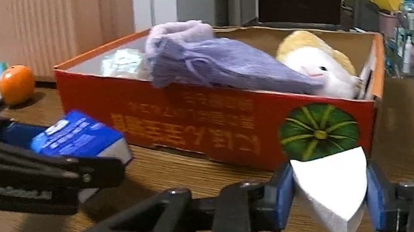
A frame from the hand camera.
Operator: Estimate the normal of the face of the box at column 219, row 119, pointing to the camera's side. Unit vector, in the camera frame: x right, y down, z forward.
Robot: x=-0.45, y=0.47, z=-0.76
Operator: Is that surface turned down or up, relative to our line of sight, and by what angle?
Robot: 32° down
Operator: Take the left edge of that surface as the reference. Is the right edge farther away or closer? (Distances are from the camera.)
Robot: closer
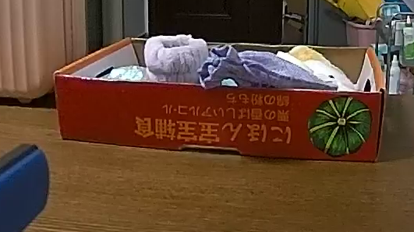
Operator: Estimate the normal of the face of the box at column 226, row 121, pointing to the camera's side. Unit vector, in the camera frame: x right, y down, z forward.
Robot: x=-0.21, y=0.35, z=-0.91
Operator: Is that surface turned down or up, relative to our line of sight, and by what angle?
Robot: 21° down
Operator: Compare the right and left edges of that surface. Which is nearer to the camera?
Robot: the right edge
